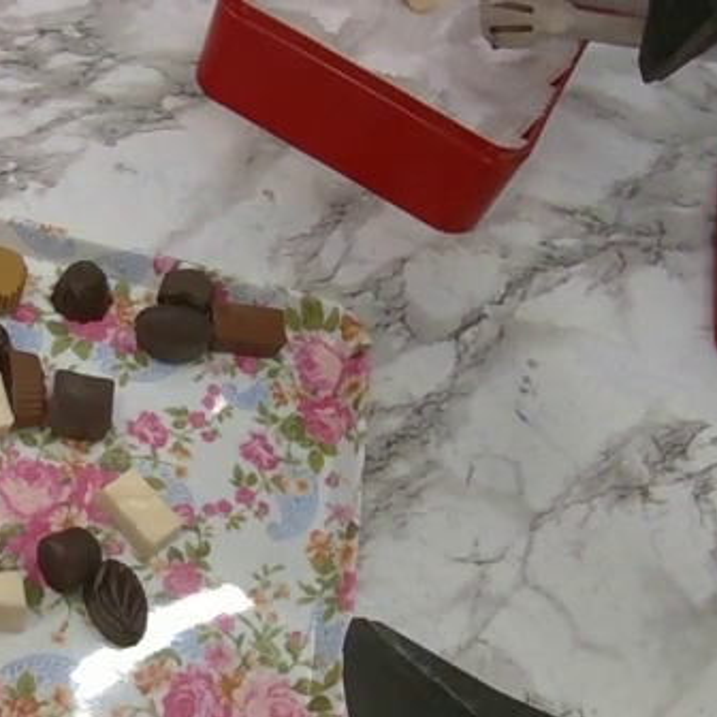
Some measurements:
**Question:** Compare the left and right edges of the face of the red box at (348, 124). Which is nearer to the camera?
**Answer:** right

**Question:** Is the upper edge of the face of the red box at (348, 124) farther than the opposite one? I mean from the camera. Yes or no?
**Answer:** no

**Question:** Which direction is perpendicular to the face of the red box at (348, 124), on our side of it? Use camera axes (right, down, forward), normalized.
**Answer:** (-0.36, 0.65, -0.67)

